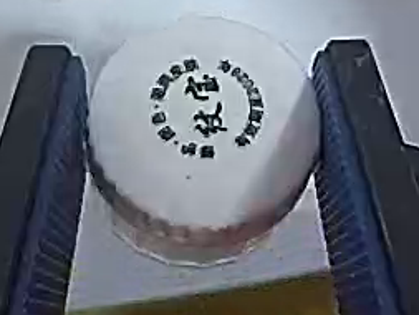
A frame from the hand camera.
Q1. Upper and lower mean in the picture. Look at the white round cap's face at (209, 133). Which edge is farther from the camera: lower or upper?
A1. the upper edge

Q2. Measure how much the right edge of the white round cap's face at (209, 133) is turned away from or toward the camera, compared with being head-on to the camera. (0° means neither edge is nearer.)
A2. away from the camera by 5 degrees

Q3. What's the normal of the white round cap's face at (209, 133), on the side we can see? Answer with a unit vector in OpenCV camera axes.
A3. x=0.08, y=-0.33, z=-0.94

